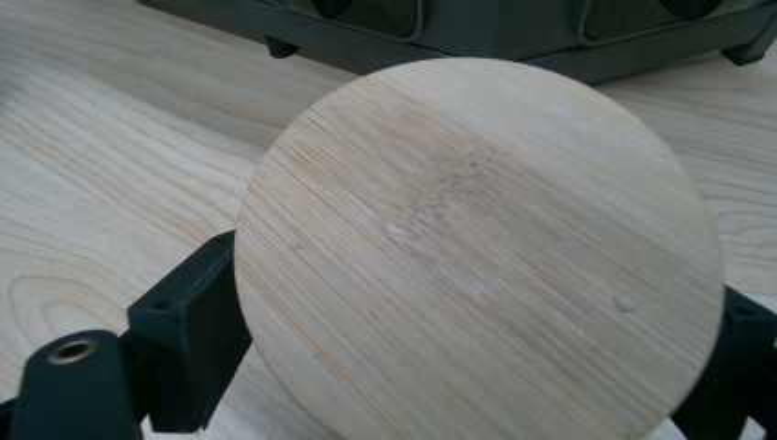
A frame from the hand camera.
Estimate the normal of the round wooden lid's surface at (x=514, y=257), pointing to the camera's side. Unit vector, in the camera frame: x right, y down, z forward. (-0.09, -0.51, -0.85)
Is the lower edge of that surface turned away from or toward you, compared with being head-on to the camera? toward
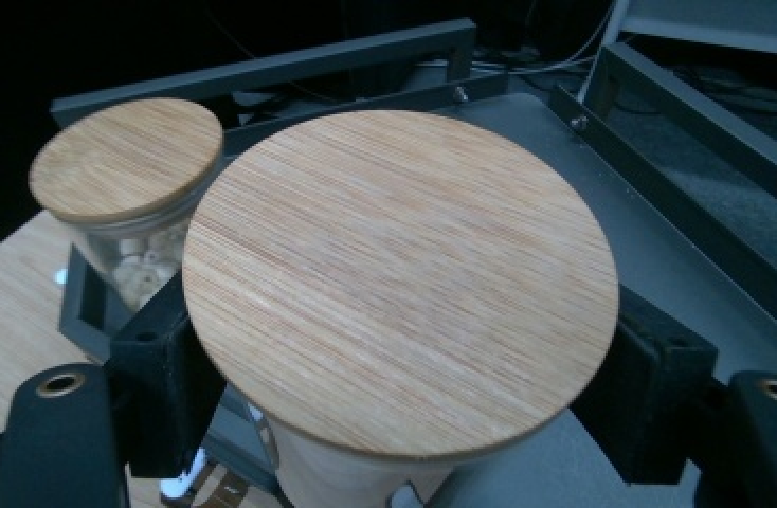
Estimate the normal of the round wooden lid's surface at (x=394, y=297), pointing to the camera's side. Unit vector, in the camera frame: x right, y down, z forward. (0.09, -0.59, -0.80)
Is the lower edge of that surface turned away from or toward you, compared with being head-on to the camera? toward
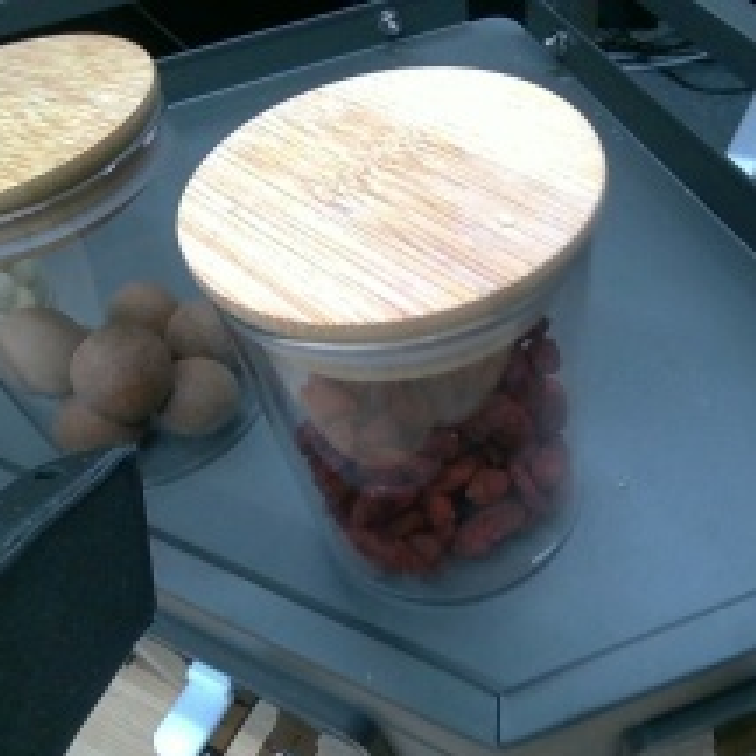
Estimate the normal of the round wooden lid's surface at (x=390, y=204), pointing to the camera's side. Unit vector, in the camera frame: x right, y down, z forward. (-0.18, -0.67, -0.72)
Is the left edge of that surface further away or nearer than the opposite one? further away
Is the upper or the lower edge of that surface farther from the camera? upper
